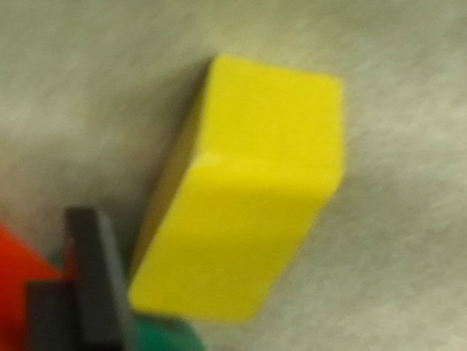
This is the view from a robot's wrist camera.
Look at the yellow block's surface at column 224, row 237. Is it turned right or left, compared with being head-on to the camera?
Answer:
Right.
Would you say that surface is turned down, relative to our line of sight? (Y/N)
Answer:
Y
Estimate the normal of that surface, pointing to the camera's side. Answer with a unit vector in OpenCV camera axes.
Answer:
[0.11, 0.67, -0.73]
